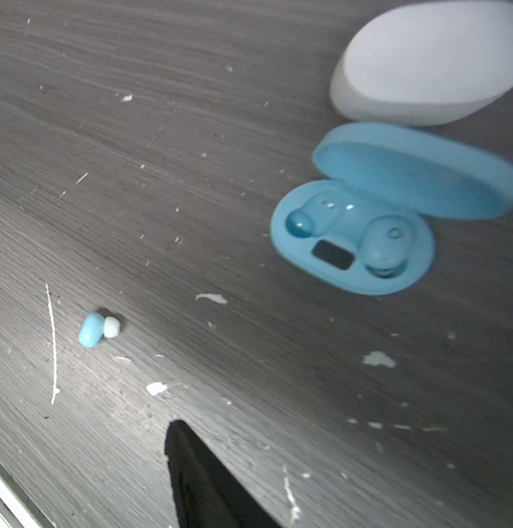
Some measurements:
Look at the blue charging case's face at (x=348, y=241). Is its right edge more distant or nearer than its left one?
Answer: More distant
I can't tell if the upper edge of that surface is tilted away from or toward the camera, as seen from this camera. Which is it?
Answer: Away
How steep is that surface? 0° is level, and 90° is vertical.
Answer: 1°
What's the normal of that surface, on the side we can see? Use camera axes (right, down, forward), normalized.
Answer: [0.13, -0.12, -0.99]
